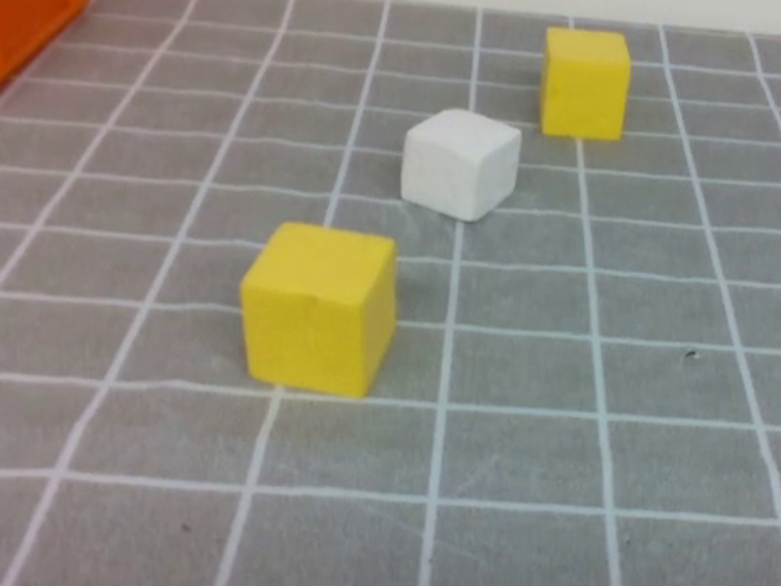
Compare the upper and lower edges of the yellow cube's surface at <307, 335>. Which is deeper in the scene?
The lower edge

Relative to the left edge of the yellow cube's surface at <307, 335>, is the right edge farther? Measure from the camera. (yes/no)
No

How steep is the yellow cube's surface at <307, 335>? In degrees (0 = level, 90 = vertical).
89°

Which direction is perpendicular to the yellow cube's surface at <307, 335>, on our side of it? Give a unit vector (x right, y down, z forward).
(-0.27, 0.56, -0.78)

